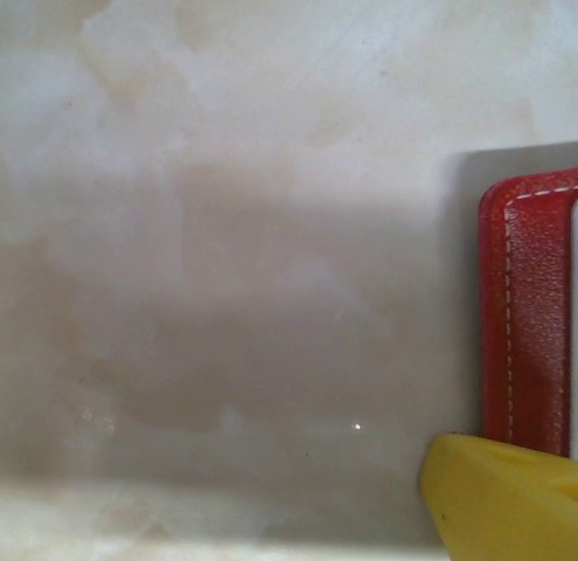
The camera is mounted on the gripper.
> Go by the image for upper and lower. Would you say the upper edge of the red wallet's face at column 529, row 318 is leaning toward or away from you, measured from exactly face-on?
Toward.
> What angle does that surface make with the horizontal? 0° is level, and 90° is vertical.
17 deg.
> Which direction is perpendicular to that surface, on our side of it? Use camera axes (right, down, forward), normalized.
[-0.16, 0.20, -0.97]
